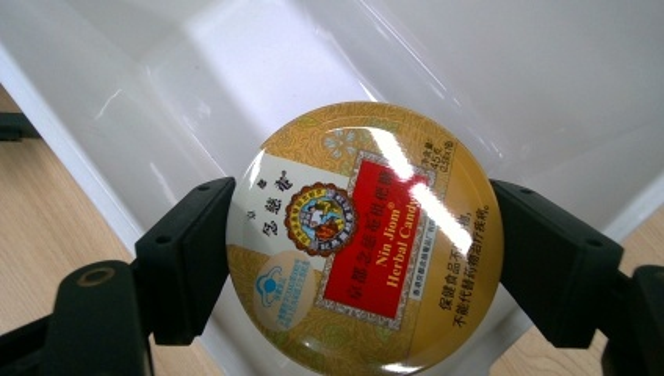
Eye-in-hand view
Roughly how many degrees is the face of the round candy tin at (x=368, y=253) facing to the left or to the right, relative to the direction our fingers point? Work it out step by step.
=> Normal (right, down, forward): [-0.01, -0.12, -0.99]
Fingers: [-0.01, -0.31, 0.95]
Result: Left by 1 deg.
